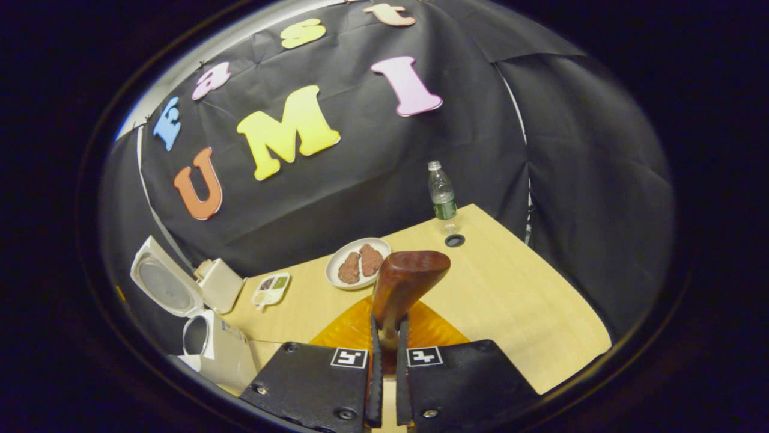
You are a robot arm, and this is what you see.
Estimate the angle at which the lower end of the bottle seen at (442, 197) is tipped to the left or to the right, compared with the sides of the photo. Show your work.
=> Ends: lower (450, 234); upper (433, 160)
Result: 13 degrees right
